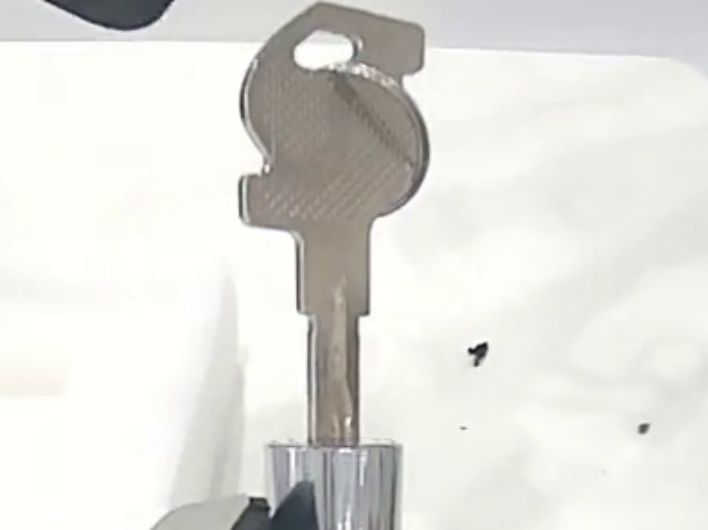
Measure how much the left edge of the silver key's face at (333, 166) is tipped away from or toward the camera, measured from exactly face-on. 2° toward the camera.
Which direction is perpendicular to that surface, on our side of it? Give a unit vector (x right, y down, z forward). (0.06, 0.04, -1.00)
